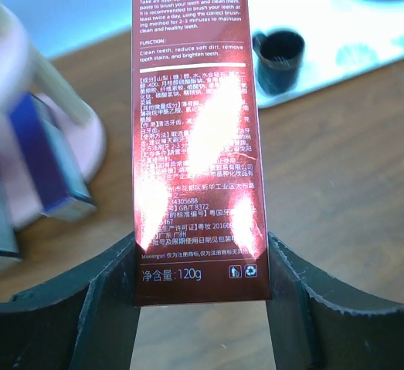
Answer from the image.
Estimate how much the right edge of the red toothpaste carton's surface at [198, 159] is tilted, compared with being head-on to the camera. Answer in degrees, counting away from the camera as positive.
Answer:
-6
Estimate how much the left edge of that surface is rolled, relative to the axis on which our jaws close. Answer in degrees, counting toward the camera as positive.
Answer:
-3
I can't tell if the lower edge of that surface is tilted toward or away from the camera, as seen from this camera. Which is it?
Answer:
Toward the camera
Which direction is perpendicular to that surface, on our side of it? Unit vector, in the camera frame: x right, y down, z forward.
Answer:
[-0.10, -0.18, -0.98]
